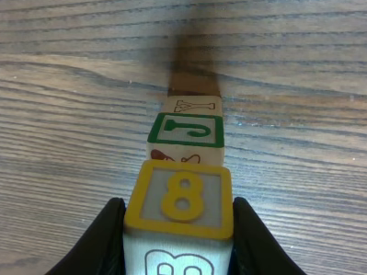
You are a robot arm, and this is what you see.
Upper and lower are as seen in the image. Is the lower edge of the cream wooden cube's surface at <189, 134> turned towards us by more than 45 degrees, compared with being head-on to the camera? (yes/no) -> yes
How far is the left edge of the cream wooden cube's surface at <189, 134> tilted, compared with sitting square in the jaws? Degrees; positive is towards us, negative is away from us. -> 1
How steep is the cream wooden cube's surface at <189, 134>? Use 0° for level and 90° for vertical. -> 85 degrees
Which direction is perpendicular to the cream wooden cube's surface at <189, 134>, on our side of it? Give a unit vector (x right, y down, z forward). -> (0.06, -0.84, -0.54)
